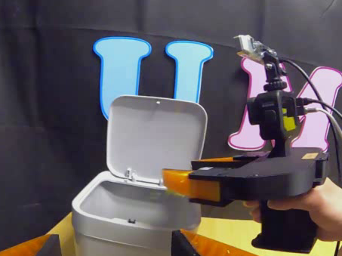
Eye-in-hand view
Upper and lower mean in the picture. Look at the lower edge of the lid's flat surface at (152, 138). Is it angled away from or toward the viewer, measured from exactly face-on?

Away

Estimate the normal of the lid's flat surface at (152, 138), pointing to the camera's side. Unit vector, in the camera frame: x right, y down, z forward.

x=0.02, y=0.31, z=-0.95

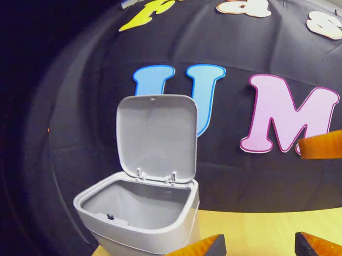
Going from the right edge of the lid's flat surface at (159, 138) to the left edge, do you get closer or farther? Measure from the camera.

Farther

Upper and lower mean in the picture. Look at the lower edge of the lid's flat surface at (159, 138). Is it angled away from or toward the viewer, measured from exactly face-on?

Away

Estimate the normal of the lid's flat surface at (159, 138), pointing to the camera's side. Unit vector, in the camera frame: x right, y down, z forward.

x=-0.30, y=0.12, z=-0.95

